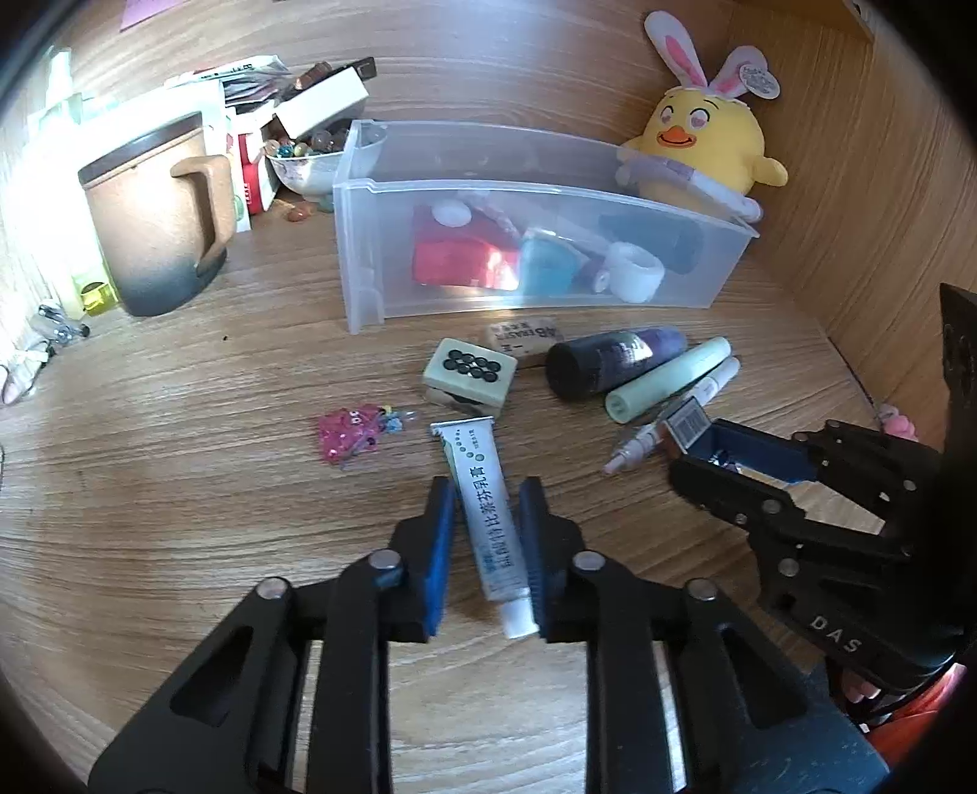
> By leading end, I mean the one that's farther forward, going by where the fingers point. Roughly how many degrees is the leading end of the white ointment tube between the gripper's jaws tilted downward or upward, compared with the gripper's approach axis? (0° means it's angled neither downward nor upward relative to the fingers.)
39 deg up.
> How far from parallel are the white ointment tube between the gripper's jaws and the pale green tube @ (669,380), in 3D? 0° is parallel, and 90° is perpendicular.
72 deg.
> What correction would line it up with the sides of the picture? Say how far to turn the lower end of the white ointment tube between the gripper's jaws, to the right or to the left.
Turn it 14 deg left.
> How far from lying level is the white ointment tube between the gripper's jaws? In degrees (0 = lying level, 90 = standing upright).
2 deg.
